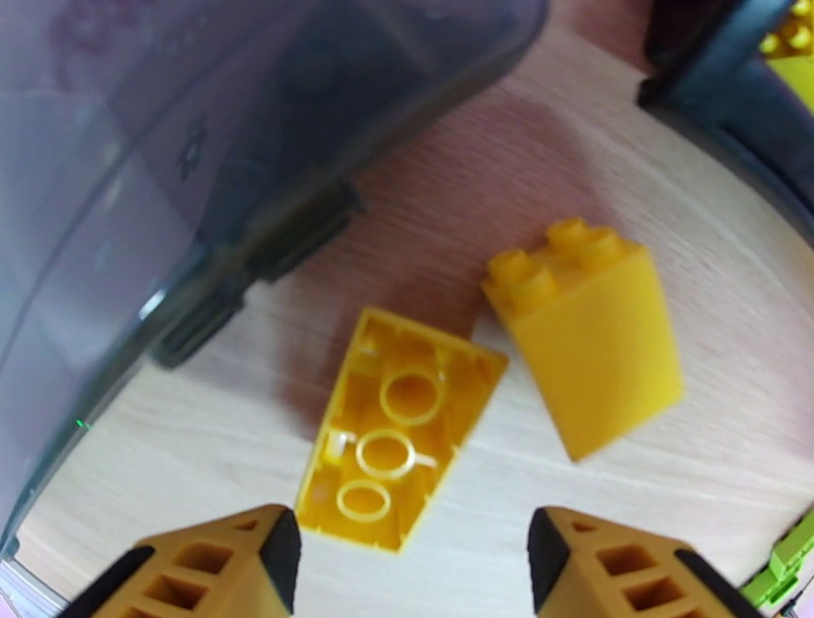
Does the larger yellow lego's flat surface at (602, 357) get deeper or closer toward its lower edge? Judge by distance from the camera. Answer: deeper
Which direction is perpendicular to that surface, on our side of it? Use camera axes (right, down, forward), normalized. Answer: [0.03, 0.29, -0.96]
